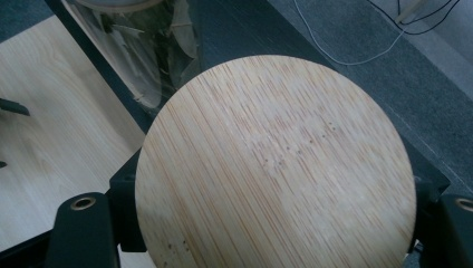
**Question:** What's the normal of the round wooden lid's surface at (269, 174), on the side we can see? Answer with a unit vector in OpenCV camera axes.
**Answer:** x=-0.02, y=-0.20, z=-0.98

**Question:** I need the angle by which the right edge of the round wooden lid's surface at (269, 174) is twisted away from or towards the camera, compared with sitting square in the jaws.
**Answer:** towards by 1°

